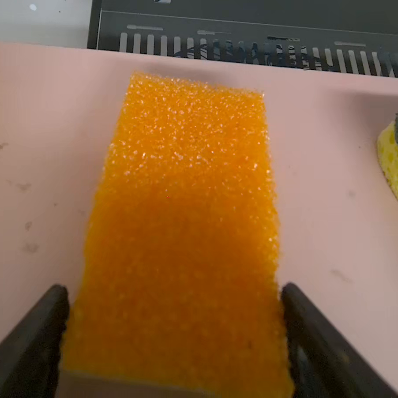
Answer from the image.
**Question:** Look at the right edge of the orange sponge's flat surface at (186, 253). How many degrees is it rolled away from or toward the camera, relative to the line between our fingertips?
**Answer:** Away by 5 deg.

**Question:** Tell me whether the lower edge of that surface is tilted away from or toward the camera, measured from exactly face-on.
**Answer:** Toward.

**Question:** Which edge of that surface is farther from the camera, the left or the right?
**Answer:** Right.

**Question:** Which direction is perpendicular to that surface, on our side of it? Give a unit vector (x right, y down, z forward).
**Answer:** [0.17, -0.51, -0.84]

